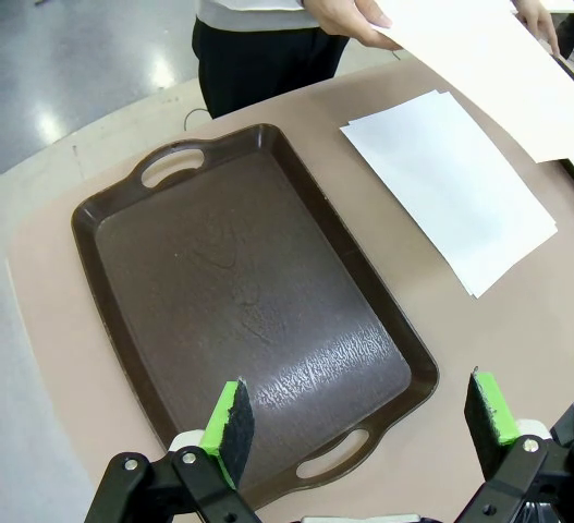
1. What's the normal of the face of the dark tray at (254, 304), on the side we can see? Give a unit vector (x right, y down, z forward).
(0.06, -0.37, -0.93)
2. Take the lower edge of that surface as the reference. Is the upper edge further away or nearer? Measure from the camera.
Further away
